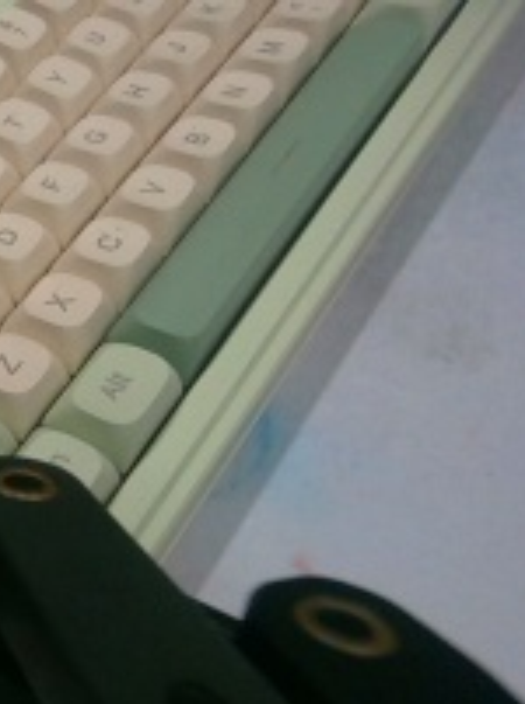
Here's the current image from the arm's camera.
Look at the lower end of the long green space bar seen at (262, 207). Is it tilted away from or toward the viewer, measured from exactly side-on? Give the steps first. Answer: Ends: lower (146, 361); upper (412, 10)
Axis, upper to lower (right, down, forward): x=-0.39, y=0.66, z=-0.65
Result: toward
